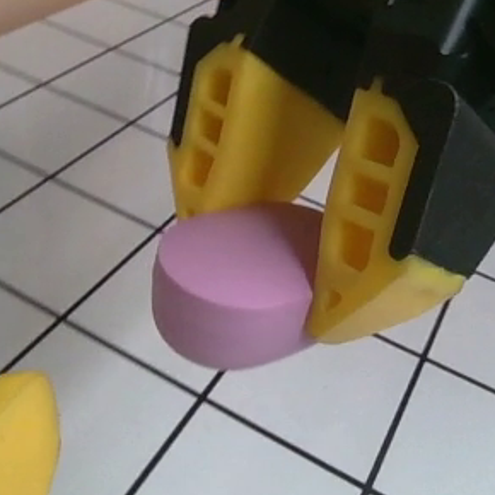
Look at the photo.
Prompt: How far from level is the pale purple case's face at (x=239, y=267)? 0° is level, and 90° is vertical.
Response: 4°

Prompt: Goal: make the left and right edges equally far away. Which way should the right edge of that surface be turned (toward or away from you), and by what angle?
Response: Turn it 6° toward me

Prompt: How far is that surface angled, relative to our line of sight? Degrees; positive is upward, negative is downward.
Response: 49

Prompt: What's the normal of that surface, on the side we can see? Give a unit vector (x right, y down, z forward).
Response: x=0.08, y=-0.77, z=-0.63

